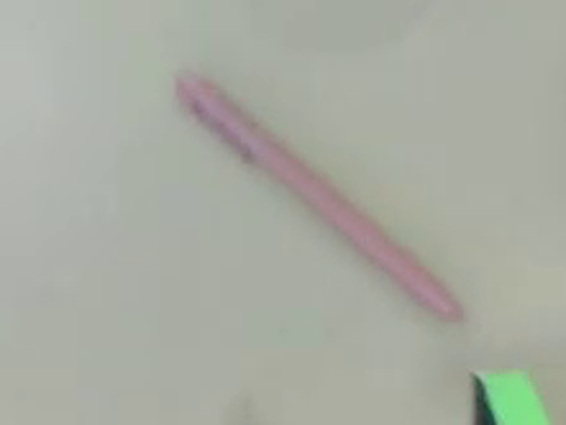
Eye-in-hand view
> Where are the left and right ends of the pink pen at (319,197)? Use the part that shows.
(178,77) and (460,317)
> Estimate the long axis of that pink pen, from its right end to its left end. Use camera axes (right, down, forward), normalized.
(-0.70, -0.61, 0.36)
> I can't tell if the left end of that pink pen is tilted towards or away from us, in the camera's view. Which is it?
Away.
